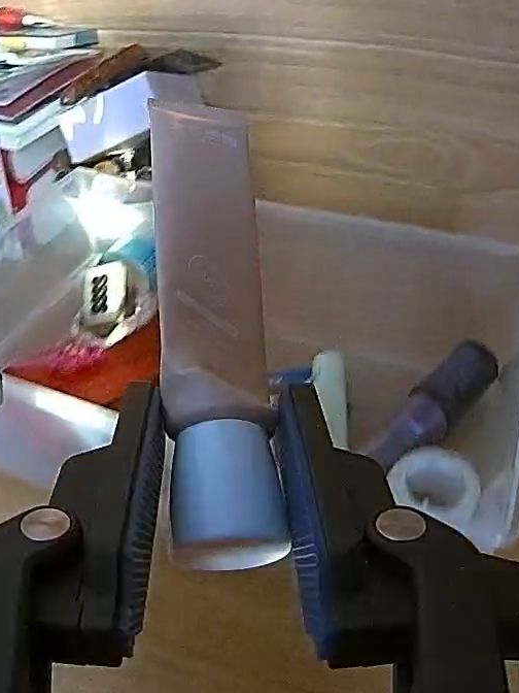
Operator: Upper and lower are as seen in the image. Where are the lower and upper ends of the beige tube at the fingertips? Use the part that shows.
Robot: column 233, row 568 and column 195, row 97
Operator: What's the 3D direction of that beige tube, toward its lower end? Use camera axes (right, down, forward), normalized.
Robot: (0.11, 0.81, -0.57)
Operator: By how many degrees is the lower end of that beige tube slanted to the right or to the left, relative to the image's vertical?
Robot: To the right by 5 degrees.
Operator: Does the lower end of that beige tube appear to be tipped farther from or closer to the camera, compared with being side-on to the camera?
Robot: Closer to the camera.
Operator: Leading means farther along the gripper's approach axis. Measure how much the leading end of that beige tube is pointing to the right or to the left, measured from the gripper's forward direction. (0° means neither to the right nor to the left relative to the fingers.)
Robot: To the left by 4 degrees.
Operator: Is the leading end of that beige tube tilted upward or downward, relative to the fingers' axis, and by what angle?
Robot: Upward by 31 degrees.
